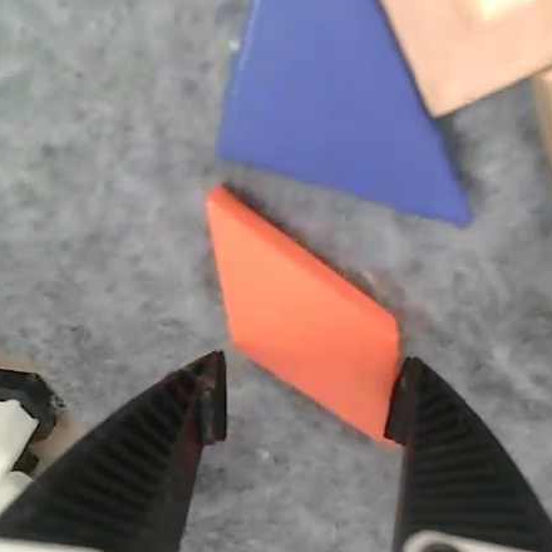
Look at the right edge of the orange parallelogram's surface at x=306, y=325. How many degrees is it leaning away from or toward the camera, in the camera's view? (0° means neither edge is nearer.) Toward by 5°.
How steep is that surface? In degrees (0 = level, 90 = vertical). 2°.
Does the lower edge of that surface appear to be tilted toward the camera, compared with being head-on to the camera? No.
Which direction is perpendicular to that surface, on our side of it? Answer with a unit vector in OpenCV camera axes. x=-0.12, y=0.53, z=-0.84
